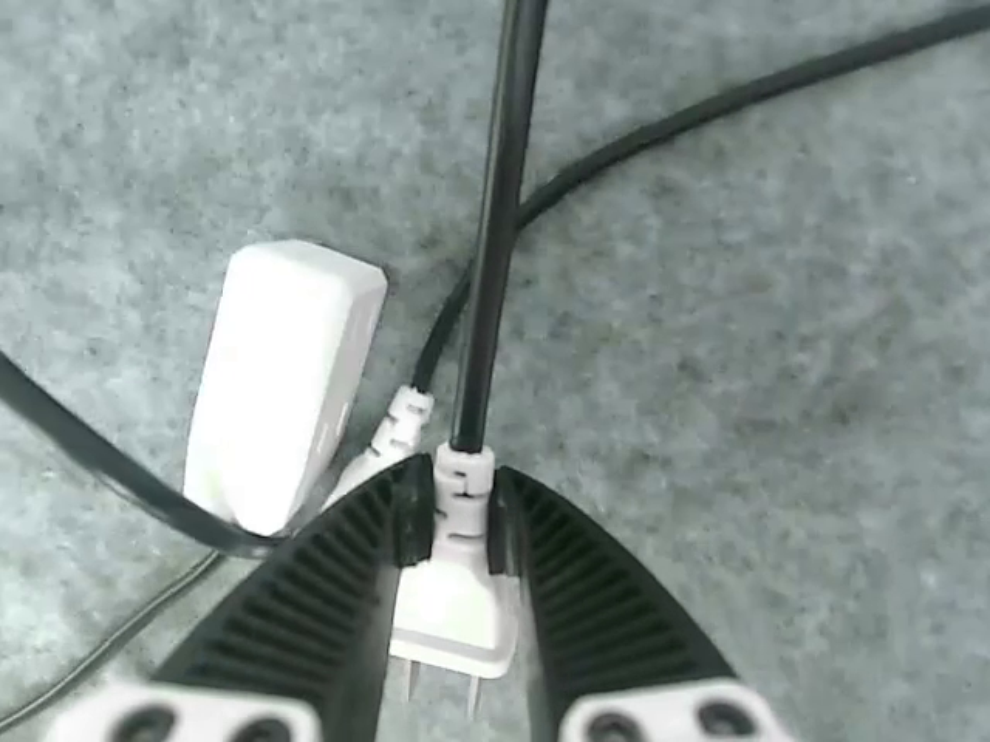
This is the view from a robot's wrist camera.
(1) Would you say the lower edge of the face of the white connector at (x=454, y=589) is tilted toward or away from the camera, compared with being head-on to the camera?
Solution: away from the camera
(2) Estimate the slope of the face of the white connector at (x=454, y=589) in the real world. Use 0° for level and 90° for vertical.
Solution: 7°
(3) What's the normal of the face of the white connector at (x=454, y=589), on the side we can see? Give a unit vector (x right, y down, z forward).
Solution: (-0.05, 0.30, -0.95)
